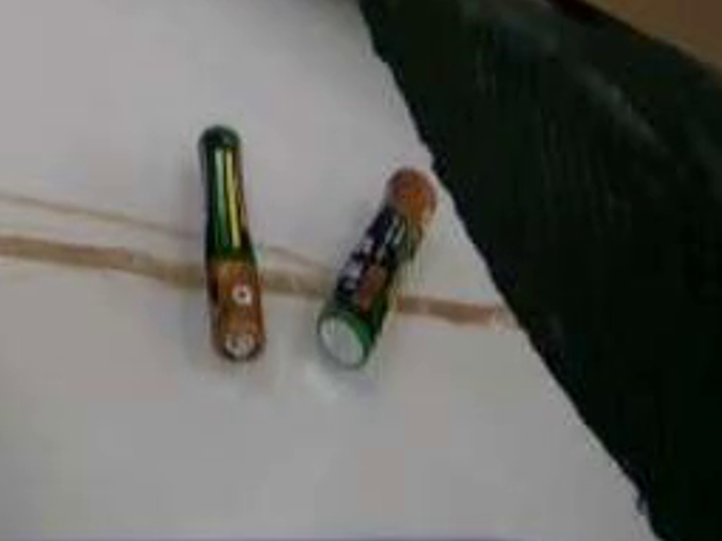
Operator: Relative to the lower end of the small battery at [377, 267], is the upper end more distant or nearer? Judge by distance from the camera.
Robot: more distant
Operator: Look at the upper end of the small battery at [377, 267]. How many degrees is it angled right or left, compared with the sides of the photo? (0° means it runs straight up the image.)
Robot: right by 27 deg
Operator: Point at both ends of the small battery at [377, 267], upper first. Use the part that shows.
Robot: [424, 176] and [331, 358]
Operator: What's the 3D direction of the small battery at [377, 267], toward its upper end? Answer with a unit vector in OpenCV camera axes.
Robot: x=0.40, y=-0.60, z=0.69
